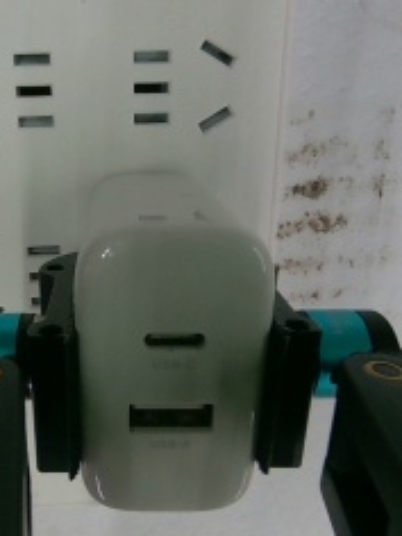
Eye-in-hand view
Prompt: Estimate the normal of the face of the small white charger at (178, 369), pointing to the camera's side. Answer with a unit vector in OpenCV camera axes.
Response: x=0.20, y=0.30, z=-0.93

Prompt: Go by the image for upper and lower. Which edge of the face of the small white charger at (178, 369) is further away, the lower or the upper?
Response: lower

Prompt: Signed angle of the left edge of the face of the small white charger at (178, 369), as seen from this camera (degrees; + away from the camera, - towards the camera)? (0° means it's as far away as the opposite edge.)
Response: -10

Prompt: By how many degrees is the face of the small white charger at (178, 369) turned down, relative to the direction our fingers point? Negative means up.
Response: -1

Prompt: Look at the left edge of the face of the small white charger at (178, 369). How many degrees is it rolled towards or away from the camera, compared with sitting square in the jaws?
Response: 1 deg towards

